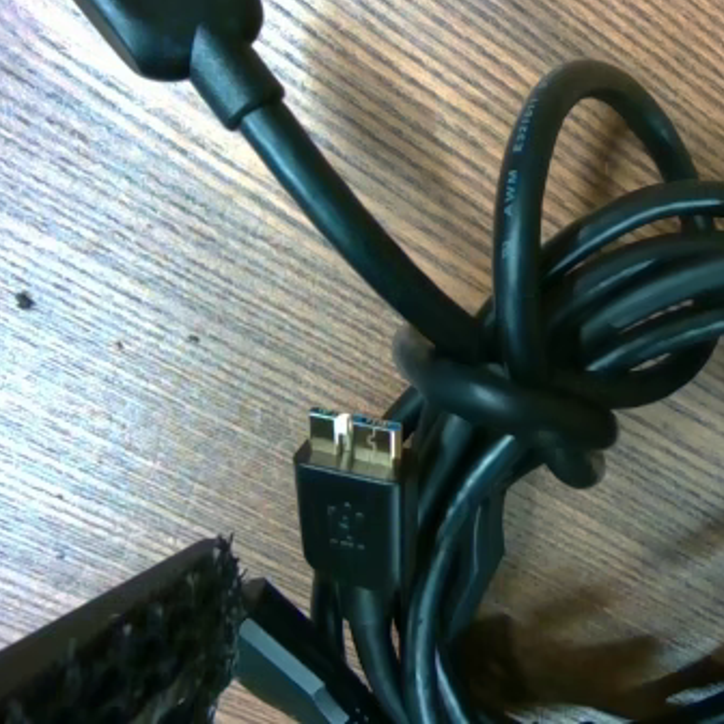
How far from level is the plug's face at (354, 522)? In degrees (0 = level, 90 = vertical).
17°
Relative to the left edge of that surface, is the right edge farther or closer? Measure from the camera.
Closer
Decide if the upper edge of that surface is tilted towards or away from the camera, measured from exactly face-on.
Towards
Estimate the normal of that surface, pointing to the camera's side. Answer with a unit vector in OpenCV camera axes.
(-0.31, 0.50, -0.81)
